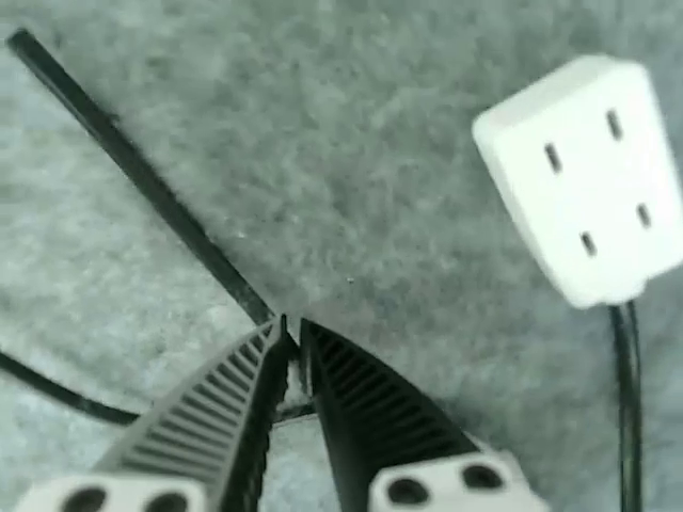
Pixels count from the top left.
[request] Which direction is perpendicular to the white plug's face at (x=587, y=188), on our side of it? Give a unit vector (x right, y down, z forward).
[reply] x=-0.01, y=0.37, z=-0.93
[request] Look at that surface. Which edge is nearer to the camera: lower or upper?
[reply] upper
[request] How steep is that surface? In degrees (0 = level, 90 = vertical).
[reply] 2°
